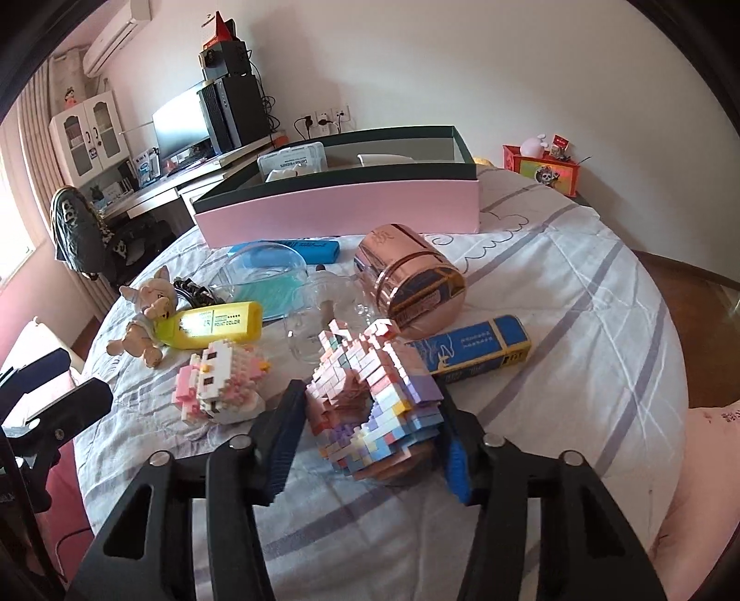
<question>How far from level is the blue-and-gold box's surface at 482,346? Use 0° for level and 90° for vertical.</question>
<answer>3 degrees</answer>
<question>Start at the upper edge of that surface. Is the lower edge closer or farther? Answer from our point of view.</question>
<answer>Closer</answer>
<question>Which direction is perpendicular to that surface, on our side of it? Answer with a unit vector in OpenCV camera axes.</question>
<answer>(-0.14, -0.70, -0.70)</answer>
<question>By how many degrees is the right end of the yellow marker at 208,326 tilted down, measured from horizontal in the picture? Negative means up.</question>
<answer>-11</answer>
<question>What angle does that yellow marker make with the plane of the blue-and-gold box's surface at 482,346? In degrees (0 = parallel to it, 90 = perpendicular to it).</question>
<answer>10 degrees</answer>
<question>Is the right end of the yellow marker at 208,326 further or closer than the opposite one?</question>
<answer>Closer</answer>
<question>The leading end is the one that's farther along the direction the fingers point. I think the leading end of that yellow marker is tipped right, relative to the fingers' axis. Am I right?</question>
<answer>Nope</answer>
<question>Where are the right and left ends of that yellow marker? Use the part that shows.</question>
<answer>262,316 and 155,337</answer>
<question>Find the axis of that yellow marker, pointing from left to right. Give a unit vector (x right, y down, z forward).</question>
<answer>(0.95, -0.15, -0.28)</answer>
